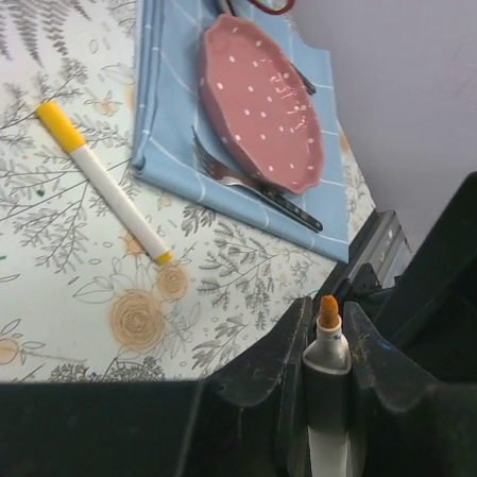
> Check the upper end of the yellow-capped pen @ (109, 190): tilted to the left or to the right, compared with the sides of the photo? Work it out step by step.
Ends: upper (40, 104); lower (167, 262)
Result: left
